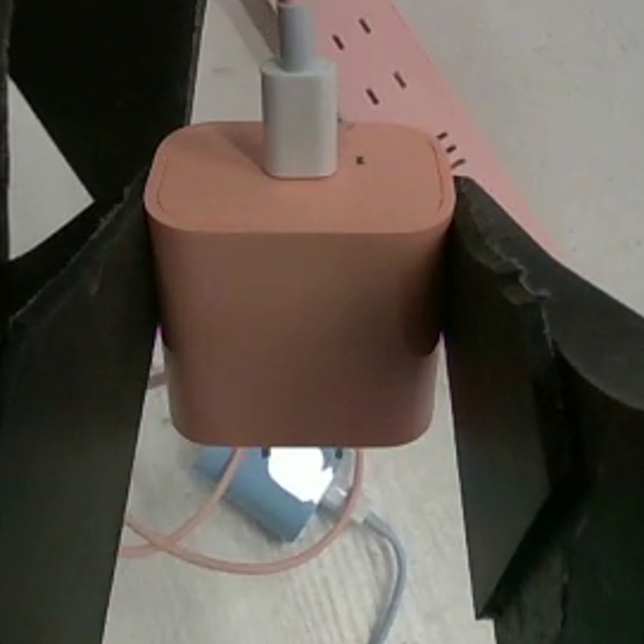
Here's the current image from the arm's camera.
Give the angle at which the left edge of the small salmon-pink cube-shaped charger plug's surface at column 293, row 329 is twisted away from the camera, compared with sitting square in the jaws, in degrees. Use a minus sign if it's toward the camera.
-3
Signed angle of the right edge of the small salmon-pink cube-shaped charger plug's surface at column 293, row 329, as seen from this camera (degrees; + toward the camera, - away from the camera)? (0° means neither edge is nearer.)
0
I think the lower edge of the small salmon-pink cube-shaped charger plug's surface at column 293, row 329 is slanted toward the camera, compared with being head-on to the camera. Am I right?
no
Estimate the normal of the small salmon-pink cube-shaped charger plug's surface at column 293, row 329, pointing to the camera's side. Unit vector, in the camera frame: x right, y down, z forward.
(0.02, 0.65, -0.76)
